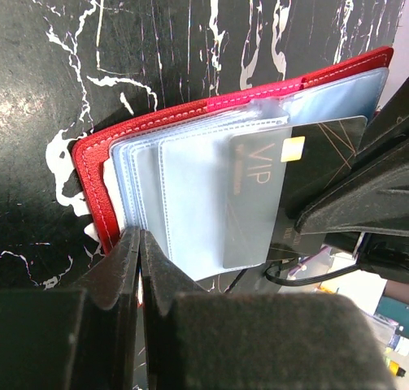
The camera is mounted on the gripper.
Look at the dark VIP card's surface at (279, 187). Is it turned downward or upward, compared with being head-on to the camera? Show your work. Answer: Normal (right, down, forward): [0.24, 0.62, -0.74]
Result: Downward
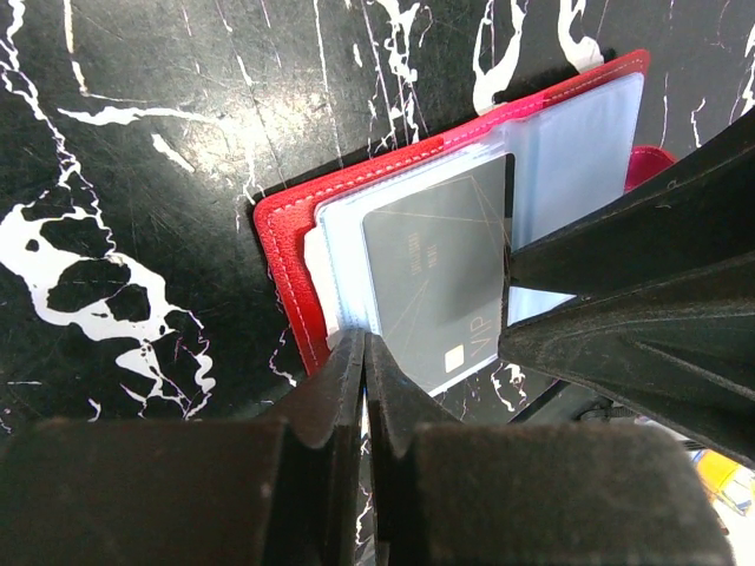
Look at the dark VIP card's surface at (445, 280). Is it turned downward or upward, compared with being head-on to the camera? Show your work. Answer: Normal (right, down, forward): [0.55, 0.41, -0.73]
Result: Downward
